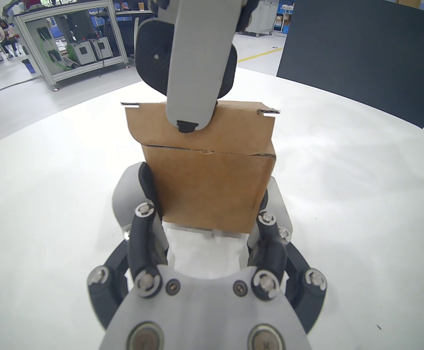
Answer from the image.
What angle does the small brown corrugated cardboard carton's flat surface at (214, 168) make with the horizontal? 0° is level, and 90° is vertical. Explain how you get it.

Normal (right, down, forward): (-0.12, 0.55, -0.83)
Up: (0.01, -0.65, -0.76)
Result: 75°.

